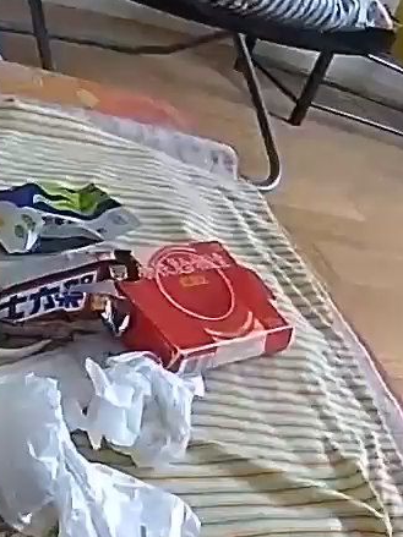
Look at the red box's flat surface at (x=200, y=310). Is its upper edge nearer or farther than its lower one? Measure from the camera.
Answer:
farther
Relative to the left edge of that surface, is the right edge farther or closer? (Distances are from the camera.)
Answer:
farther
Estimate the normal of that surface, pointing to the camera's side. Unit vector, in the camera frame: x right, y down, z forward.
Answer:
(0.55, -0.73, -0.40)
